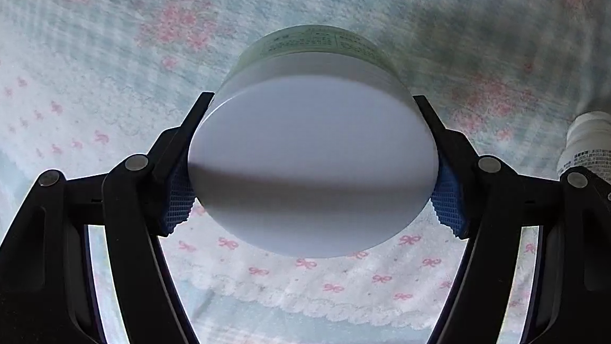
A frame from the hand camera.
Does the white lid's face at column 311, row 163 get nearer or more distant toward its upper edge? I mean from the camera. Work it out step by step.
Normal (right, down, forward): [-0.05, 0.58, -0.81]
Result: nearer

